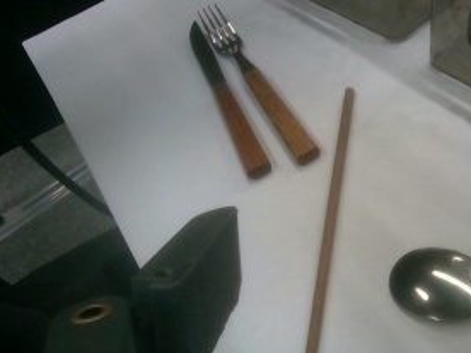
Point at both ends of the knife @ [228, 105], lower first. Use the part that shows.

[262, 176] and [190, 24]

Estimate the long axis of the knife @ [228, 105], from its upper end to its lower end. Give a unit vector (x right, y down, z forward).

[0.27, 0.67, -0.69]

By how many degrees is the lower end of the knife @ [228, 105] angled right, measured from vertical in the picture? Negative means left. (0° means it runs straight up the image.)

25

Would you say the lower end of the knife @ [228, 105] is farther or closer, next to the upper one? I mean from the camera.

Closer.

